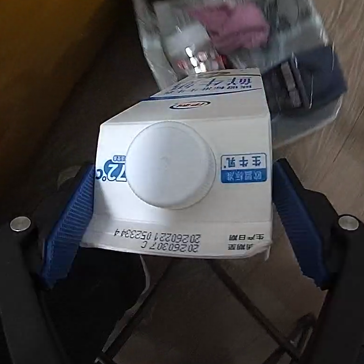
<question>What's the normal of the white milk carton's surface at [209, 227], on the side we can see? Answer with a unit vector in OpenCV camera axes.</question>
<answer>x=-0.20, y=-0.15, z=-0.97</answer>
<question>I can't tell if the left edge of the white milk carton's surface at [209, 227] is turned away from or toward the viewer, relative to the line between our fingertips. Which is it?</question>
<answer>away from the viewer</answer>
